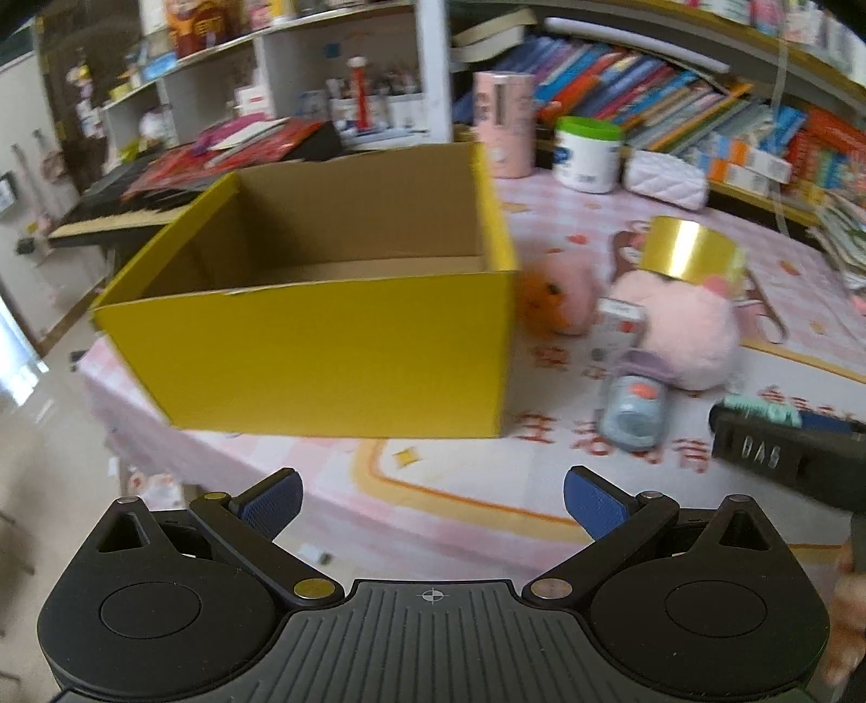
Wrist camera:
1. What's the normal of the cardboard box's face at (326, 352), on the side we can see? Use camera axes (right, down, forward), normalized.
[-0.04, 0.70, -0.71]
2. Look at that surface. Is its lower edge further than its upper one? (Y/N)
Y
